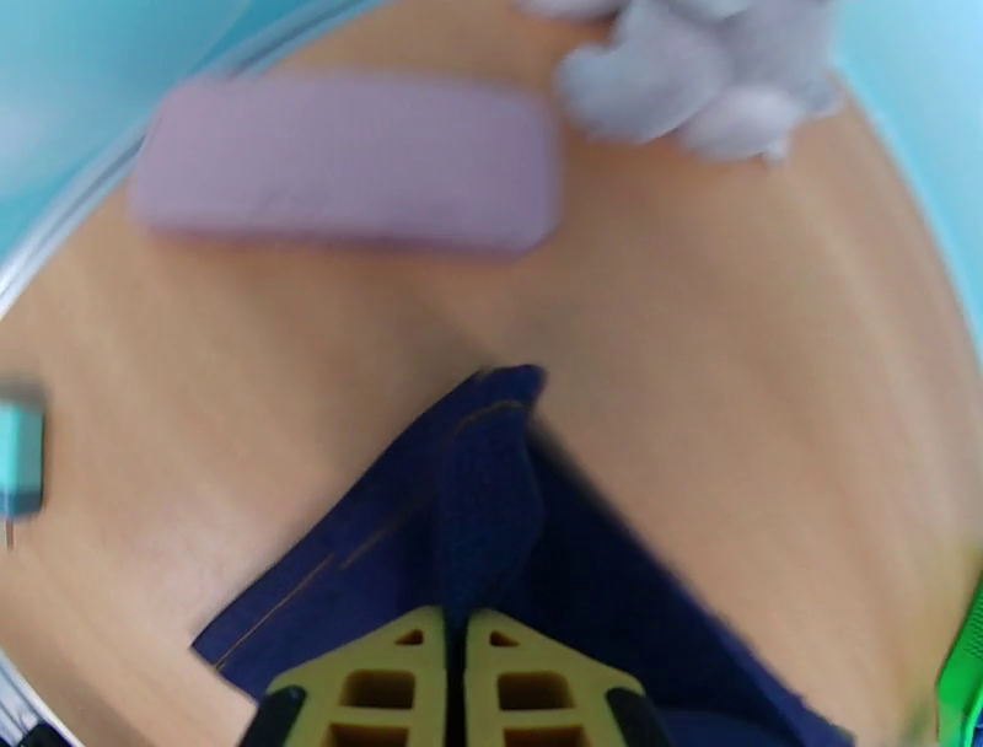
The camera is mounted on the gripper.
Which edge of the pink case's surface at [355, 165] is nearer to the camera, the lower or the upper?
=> the lower edge
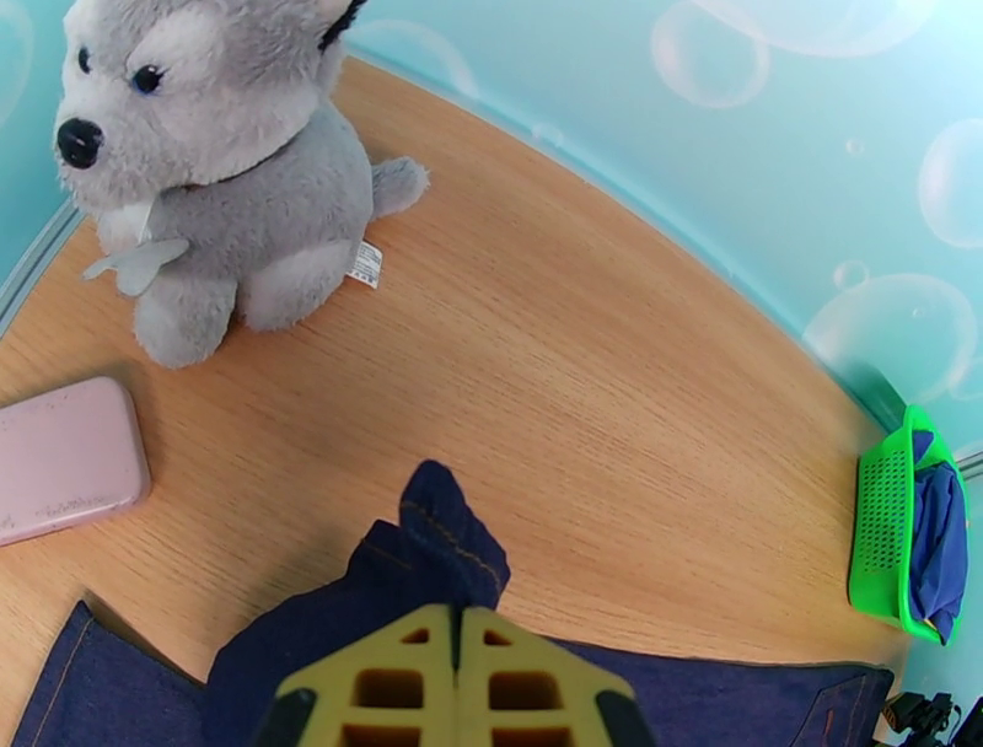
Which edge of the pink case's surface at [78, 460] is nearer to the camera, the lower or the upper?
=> the lower edge
